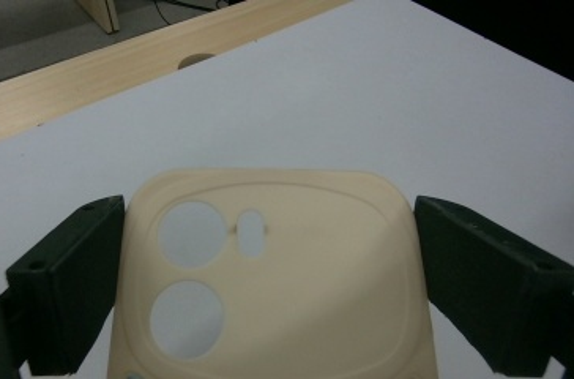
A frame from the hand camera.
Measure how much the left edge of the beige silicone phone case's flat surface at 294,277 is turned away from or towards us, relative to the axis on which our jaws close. 2 degrees away from us
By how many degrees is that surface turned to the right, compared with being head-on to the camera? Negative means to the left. 7
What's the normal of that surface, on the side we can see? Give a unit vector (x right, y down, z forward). x=0.10, y=-0.24, z=-0.96
